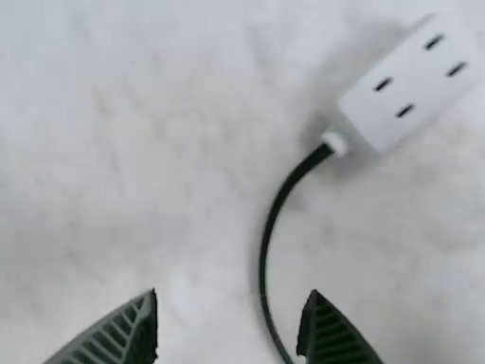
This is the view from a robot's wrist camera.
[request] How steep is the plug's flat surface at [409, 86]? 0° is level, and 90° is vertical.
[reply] 6°
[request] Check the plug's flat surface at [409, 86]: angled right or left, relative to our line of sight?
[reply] Right
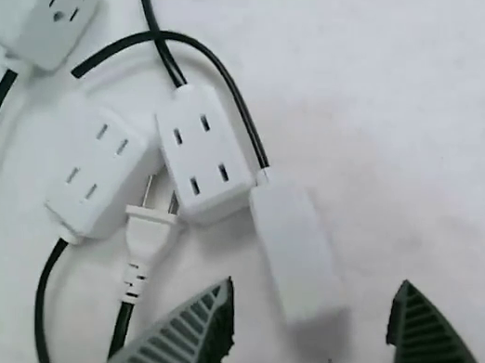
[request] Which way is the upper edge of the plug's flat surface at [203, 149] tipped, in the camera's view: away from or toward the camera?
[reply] Away
